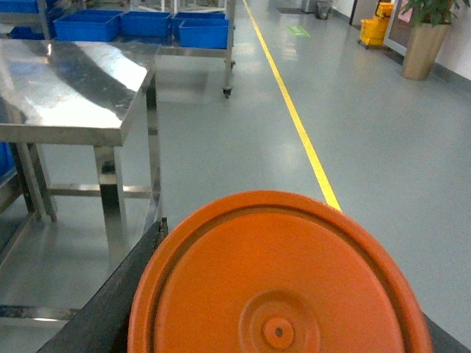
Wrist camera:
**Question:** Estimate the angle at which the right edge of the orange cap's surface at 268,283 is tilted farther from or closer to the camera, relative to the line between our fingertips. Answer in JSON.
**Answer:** {"direction": "closer", "degrees": 4}

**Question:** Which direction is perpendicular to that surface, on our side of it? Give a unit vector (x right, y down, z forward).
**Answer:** [0.03, -0.21, -0.98]

